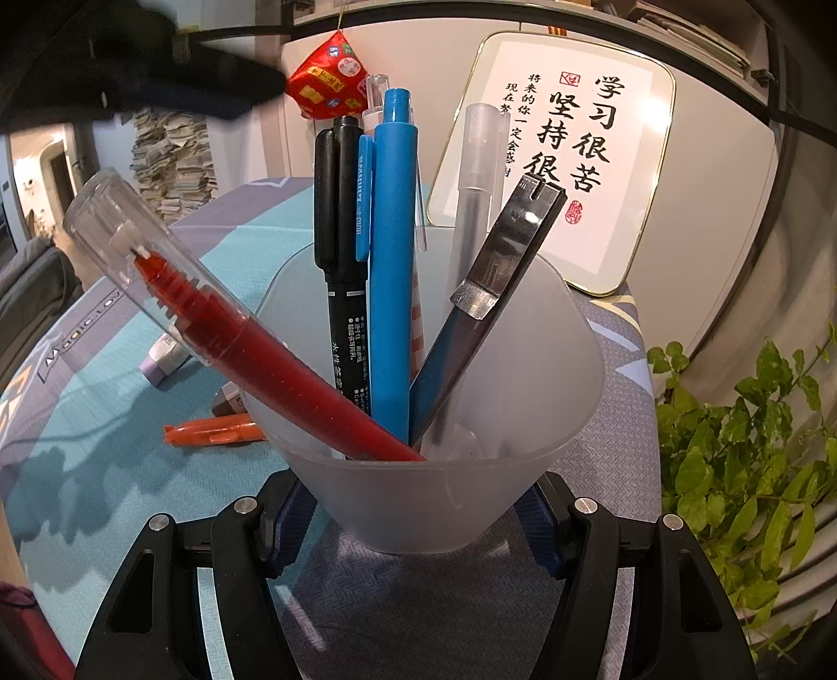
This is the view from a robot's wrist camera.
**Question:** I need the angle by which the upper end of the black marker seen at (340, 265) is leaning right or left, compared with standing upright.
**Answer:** right by 2 degrees

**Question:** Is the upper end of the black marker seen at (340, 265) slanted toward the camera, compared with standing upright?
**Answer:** nope

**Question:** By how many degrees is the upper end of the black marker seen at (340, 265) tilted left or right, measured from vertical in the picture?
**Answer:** left by 6 degrees

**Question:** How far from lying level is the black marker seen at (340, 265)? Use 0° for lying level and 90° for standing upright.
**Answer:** 64 degrees

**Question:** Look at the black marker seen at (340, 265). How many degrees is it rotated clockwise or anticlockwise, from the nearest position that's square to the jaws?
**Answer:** anticlockwise by 4 degrees

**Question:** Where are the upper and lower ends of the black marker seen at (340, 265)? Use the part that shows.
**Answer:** (331, 117) and (360, 414)

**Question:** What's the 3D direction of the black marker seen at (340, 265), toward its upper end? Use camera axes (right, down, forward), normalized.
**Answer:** x=-0.06, y=-0.95, z=-0.31

